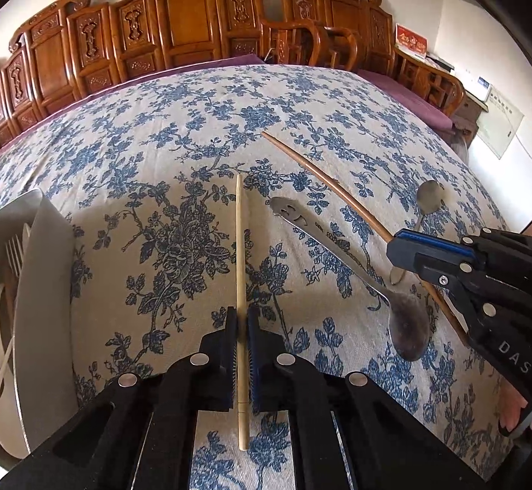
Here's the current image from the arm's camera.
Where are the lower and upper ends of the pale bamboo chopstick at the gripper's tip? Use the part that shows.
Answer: column 244, row 450 and column 238, row 174
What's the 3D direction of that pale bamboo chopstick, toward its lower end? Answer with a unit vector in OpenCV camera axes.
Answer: (0.08, 0.82, -0.57)
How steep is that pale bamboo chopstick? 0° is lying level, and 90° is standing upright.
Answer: 3°
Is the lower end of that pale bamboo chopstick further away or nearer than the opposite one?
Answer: nearer
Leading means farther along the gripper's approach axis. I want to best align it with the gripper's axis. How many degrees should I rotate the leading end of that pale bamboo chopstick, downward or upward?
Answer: turn it 42° downward
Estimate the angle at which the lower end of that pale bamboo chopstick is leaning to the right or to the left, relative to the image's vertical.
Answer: 1° to the right
